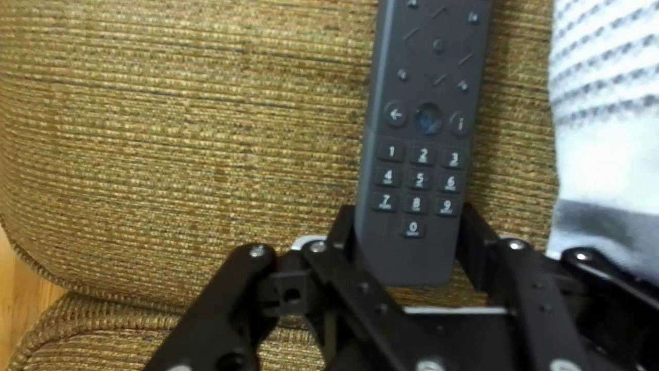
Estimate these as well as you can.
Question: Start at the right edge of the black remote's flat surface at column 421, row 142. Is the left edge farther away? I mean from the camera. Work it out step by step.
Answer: Normal (right, down, forward): x=0.08, y=0.06, z=-0.99
Result: no

